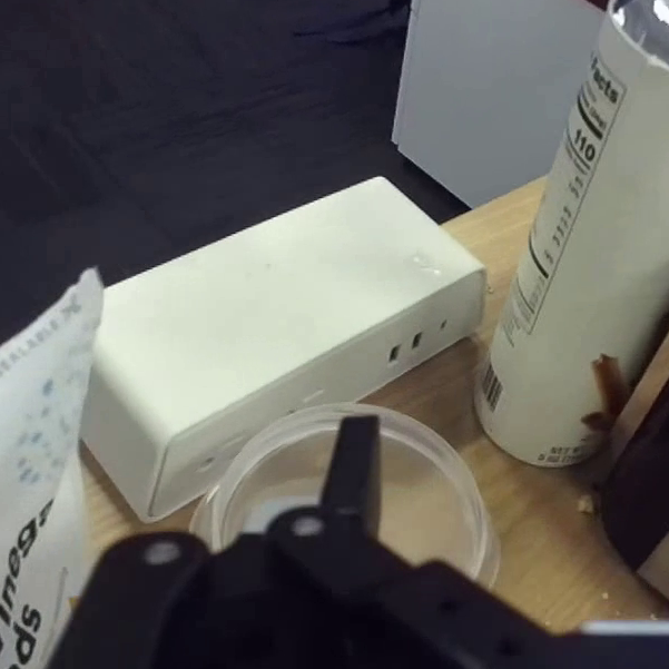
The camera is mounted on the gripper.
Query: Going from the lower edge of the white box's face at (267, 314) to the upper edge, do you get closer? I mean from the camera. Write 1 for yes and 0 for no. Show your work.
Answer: Normal (right, down, forward): x=0.10, y=-0.65, z=-0.76
Result: 0
